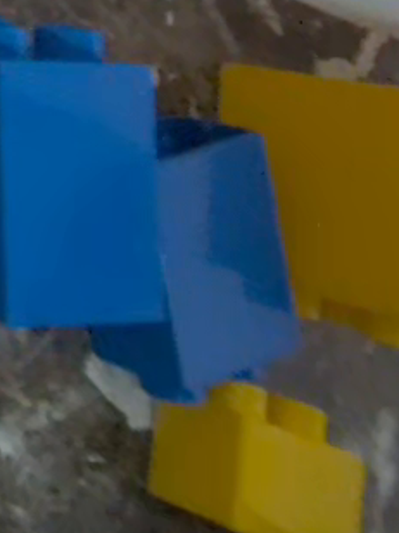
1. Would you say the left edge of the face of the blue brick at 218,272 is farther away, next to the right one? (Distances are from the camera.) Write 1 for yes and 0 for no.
0
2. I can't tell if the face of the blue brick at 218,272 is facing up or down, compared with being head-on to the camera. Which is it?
down
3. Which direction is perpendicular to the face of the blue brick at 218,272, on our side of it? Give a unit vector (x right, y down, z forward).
x=0.83, y=0.16, z=-0.53
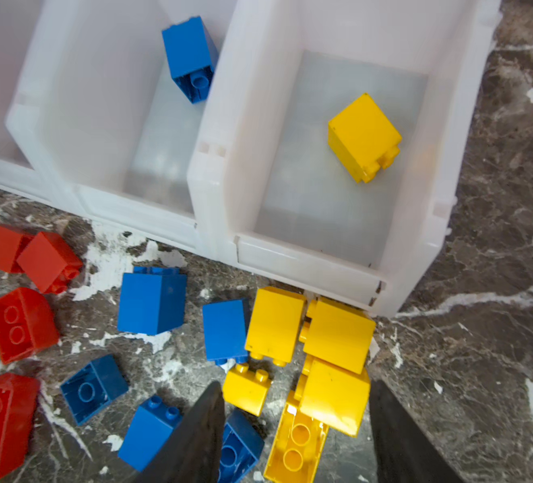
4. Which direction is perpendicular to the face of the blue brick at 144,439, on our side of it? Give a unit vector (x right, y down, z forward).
x=-0.24, y=-0.10, z=-0.96
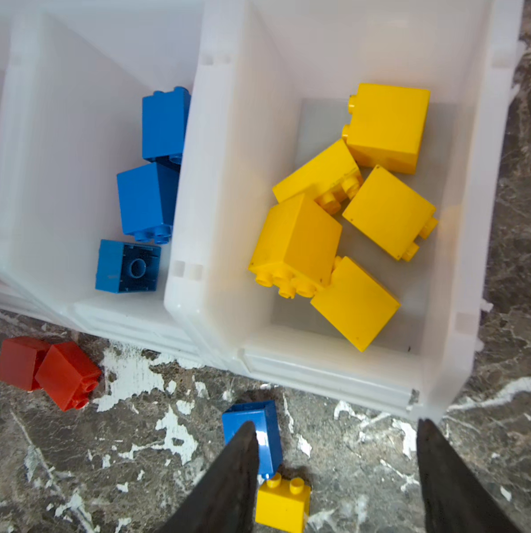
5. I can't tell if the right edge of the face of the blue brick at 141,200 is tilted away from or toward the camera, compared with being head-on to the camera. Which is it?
toward the camera
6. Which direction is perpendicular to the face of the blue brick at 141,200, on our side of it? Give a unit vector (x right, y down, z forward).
x=-0.43, y=-0.02, z=-0.90
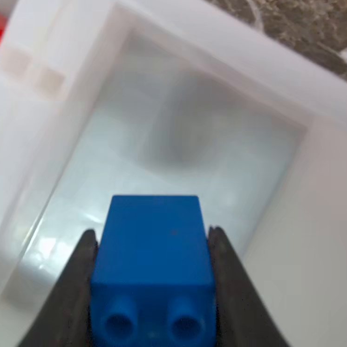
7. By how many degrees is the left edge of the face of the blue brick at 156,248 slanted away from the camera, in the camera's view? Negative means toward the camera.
-1
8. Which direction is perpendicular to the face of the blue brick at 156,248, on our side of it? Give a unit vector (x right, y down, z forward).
x=0.03, y=-0.89, z=-0.45
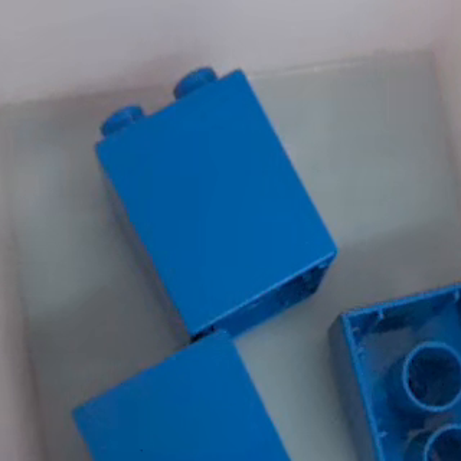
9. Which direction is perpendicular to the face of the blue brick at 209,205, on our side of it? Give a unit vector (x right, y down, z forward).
x=0.03, y=-0.27, z=-0.96
